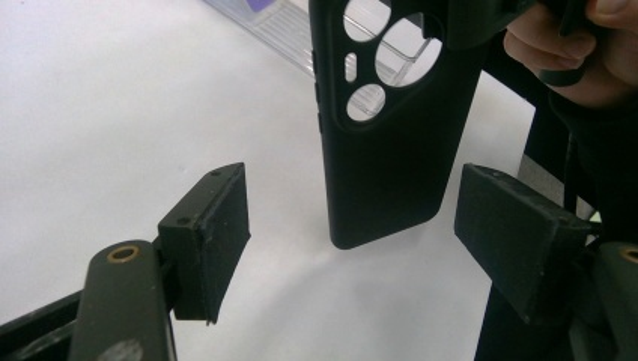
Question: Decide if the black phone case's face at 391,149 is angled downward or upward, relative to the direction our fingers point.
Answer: Downward.

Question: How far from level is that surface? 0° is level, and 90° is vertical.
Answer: 73°.

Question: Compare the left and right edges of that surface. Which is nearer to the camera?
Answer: The left edge.

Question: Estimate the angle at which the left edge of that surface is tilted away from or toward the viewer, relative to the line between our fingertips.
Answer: Toward the viewer by 20°.

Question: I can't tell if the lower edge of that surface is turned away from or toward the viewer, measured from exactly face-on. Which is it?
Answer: Away from the viewer.

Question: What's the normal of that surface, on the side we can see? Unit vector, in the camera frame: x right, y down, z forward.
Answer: (0.33, 0.67, -0.66)

